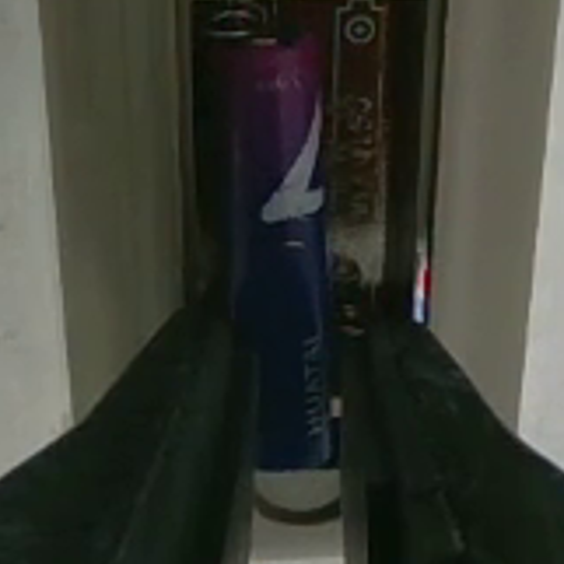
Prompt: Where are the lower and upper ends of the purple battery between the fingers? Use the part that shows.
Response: (x=295, y=469) and (x=271, y=41)

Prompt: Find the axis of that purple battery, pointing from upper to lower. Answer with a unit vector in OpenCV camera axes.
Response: (0.05, 0.87, 0.50)

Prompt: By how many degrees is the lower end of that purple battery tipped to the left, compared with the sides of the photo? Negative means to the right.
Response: -3

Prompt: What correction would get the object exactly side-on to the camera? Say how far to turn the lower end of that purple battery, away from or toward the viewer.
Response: turn it 29° toward the viewer

